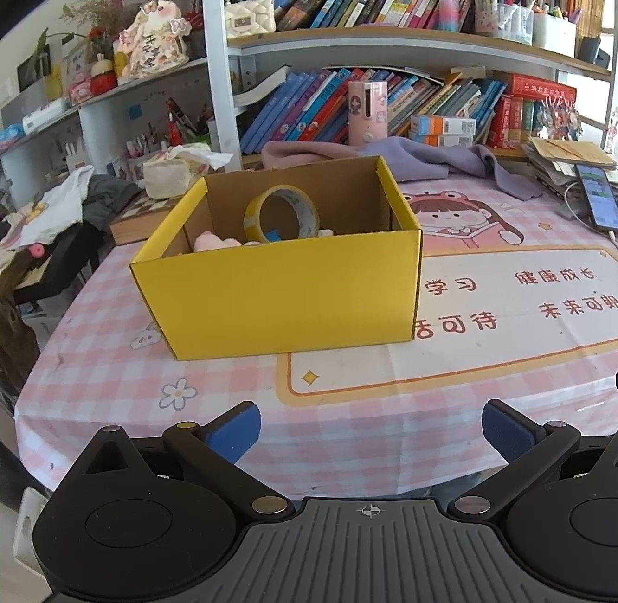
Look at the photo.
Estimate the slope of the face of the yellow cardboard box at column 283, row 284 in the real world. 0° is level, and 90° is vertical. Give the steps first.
Normal (right, down, forward): [-0.01, 0.64, -0.77]
Up: [-0.13, -0.77, -0.62]
Result: 89 deg.
